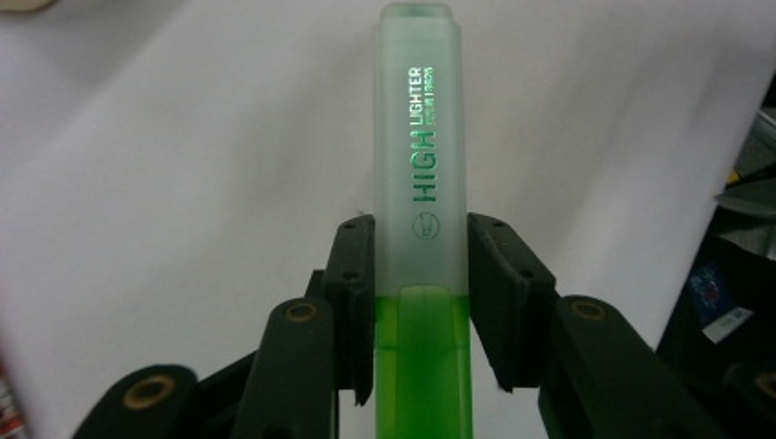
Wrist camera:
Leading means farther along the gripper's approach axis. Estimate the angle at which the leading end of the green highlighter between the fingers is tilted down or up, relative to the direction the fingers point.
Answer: Up by 64°
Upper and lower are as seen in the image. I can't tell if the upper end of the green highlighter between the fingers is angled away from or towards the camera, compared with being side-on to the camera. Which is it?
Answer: Away from the camera
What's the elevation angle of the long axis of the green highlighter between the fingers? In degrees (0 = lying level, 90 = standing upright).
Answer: 2°
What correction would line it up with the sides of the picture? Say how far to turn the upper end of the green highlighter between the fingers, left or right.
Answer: Turn it right by 1°
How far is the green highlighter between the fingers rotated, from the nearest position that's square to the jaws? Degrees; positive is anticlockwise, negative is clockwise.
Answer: 0
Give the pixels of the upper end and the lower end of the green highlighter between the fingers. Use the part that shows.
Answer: (414,3) and (419,438)
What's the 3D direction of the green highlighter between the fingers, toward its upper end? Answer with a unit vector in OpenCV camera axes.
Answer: x=0.00, y=-0.99, z=0.15
